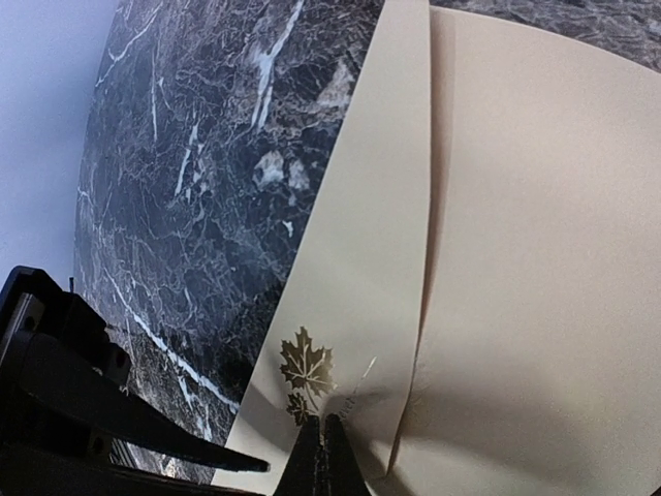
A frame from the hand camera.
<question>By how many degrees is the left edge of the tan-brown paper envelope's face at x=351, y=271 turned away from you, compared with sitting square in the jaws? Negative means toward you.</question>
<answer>44</answer>
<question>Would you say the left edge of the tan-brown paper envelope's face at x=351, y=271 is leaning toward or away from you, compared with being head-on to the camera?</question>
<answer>away</answer>
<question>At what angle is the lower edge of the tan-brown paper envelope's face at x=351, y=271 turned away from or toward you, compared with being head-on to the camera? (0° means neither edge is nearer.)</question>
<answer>away by 3 degrees</answer>
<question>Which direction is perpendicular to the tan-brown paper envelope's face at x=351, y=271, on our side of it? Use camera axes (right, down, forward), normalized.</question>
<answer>[-0.68, 0.00, -0.73]</answer>
